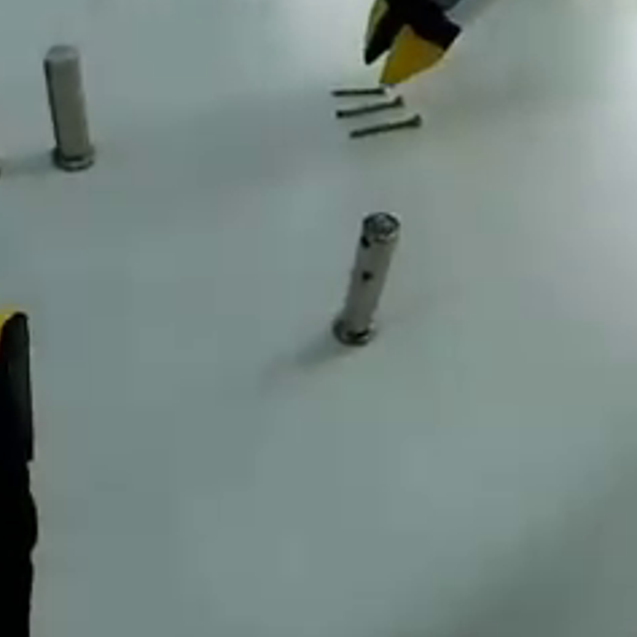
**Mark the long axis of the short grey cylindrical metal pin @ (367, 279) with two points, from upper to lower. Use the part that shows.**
(385, 212) and (349, 344)

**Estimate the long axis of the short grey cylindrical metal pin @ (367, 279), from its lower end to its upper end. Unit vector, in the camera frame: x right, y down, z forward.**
[0.12, -0.60, -0.79]

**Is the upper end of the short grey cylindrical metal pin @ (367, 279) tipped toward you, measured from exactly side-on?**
yep

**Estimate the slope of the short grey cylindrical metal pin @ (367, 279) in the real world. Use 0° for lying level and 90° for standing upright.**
89 deg

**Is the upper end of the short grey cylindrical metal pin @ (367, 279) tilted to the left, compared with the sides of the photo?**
nope

